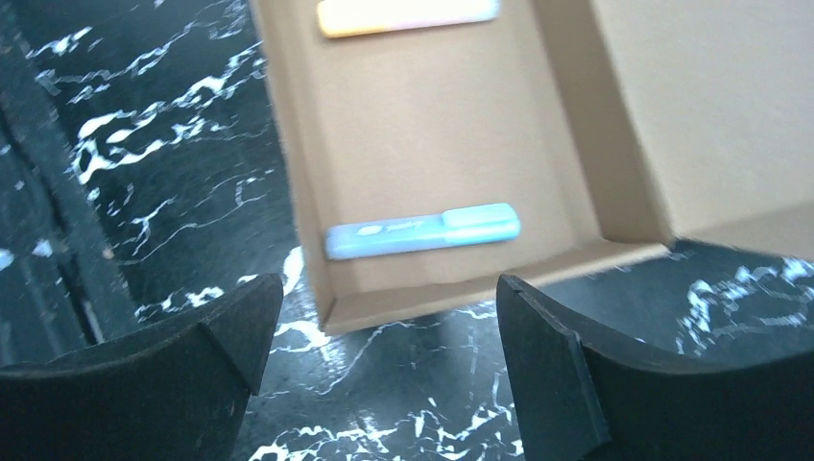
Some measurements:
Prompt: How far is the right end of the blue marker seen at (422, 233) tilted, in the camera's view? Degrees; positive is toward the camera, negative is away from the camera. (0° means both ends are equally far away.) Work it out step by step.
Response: Ends: right (520, 220); left (325, 246)
Axis, left to right (right, down, forward): [0.99, -0.13, -0.06]
Result: 2

